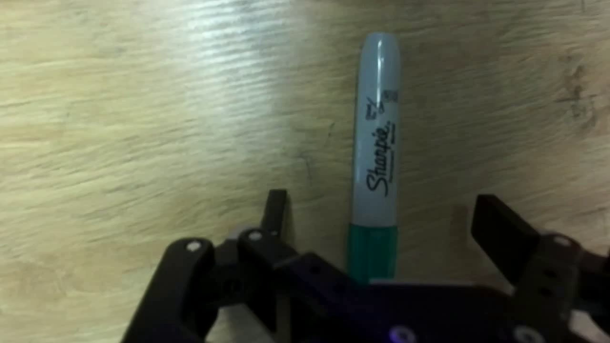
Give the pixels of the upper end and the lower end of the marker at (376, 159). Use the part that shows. (381, 32) and (371, 283)
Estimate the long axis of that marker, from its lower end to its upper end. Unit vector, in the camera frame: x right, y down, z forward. (0.03, -1.00, -0.07)
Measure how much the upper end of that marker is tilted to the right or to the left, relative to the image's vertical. 2 degrees right.
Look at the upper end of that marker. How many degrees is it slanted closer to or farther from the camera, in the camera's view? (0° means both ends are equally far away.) 2 degrees closer.
